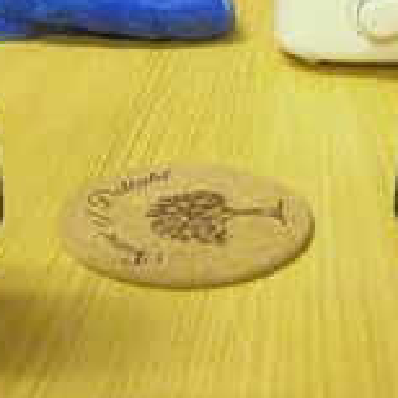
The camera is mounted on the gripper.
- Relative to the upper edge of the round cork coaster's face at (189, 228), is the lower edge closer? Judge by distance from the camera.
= yes
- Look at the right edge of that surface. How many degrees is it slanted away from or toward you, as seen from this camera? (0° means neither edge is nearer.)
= 2° toward
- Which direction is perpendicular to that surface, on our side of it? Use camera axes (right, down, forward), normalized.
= (-0.01, -0.81, -0.58)
